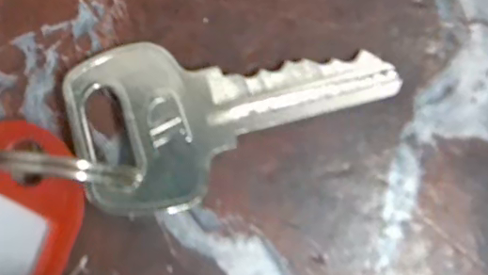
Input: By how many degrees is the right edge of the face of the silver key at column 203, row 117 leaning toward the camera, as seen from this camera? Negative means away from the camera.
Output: -14
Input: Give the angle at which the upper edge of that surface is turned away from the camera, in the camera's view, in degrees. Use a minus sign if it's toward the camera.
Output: 2
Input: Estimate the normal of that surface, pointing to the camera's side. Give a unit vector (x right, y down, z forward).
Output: [0.29, 0.00, -0.96]
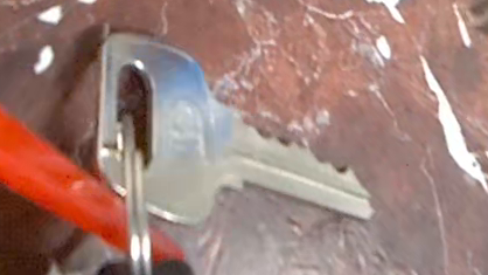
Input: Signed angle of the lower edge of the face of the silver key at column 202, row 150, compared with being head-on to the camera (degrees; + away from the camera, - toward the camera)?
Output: -6
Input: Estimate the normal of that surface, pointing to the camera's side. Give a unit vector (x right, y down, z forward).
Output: [0.66, -0.10, -0.74]
